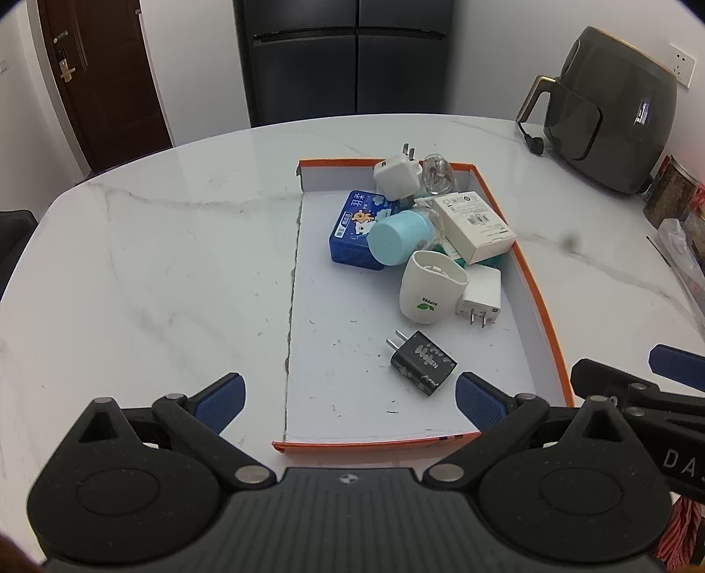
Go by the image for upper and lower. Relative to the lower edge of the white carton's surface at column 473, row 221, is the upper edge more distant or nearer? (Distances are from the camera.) more distant
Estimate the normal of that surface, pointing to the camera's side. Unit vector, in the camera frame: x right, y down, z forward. (0.04, -0.60, -0.80)
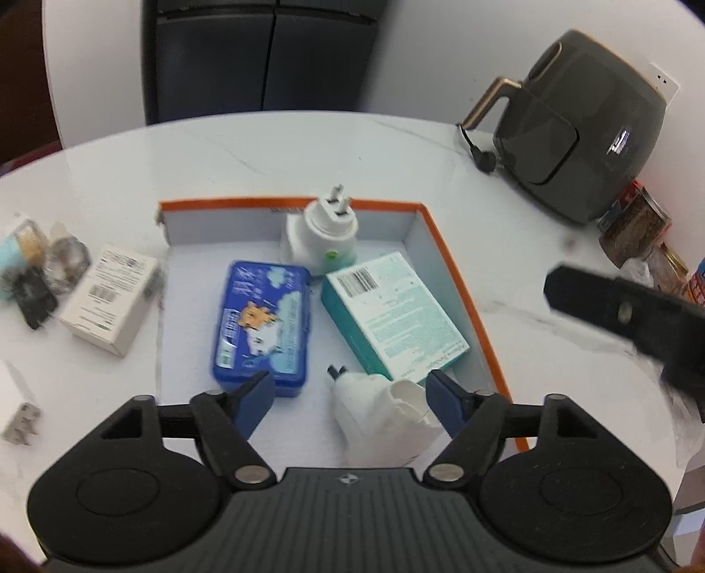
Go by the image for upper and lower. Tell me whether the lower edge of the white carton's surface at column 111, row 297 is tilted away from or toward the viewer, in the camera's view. toward
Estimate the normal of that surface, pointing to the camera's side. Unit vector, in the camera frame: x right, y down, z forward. (0.25, -0.56, -0.79)
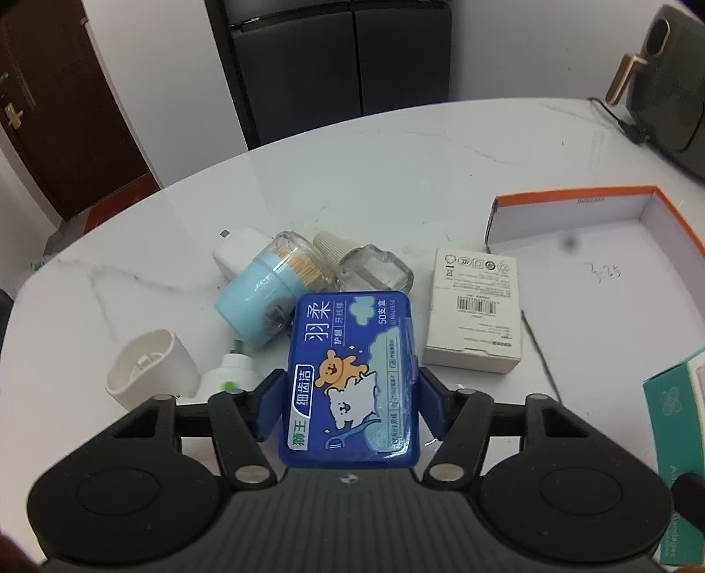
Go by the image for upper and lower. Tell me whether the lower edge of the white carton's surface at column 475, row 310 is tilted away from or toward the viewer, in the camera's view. toward
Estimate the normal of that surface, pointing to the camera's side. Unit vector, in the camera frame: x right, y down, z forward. (-0.09, -0.56, -0.82)
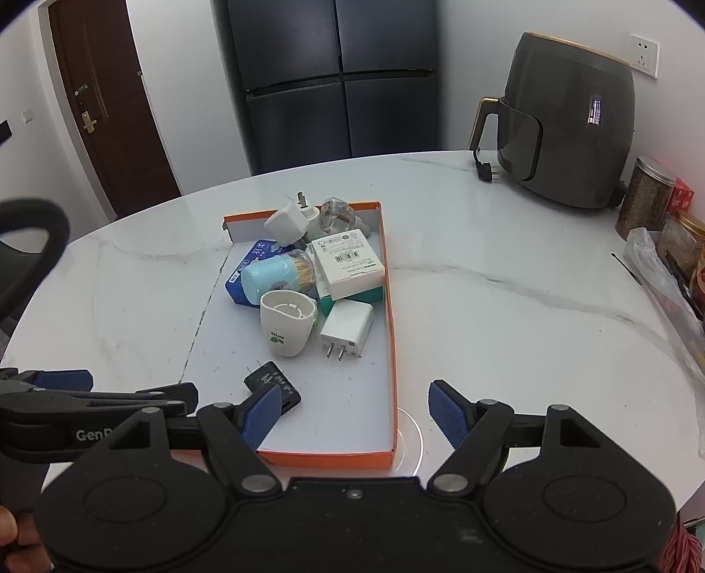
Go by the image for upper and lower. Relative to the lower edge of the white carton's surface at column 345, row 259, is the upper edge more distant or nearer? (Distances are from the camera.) more distant
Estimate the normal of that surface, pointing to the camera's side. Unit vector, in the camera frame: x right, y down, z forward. (-0.06, -0.70, -0.71)
